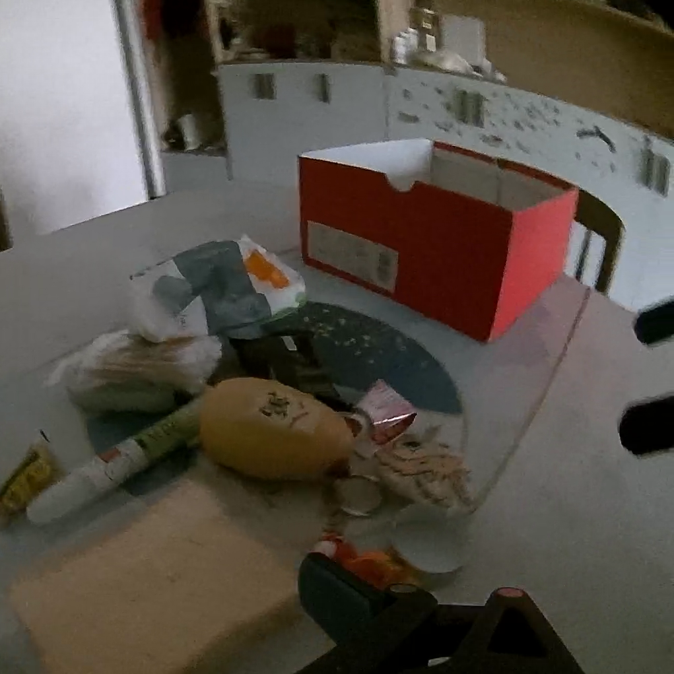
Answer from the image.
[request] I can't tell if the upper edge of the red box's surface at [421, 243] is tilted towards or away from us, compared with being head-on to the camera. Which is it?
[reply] towards us
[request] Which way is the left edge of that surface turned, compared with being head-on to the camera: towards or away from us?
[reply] away from us
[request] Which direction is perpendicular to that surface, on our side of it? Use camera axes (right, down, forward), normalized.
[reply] x=-0.62, y=0.34, z=-0.71
